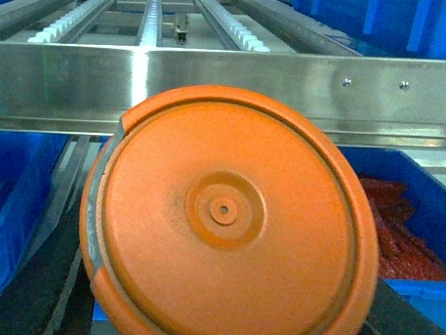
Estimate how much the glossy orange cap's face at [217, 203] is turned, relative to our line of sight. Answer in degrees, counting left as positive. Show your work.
Normal (right, down, forward): x=0.18, y=-0.03, z=-0.98
Result: -9
